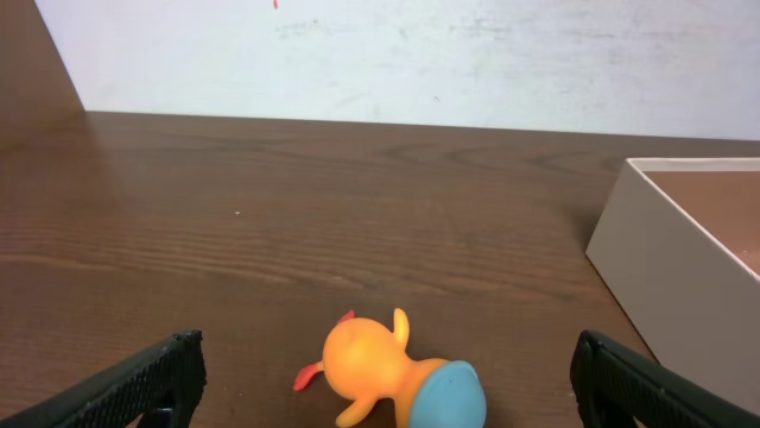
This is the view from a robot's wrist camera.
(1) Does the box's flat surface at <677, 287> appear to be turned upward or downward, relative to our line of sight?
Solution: Down.
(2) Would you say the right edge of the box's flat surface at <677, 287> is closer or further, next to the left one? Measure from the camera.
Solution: Closer.
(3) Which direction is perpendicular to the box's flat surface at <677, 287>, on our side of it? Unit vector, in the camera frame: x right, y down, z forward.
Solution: x=-0.99, y=0.10, z=-0.06
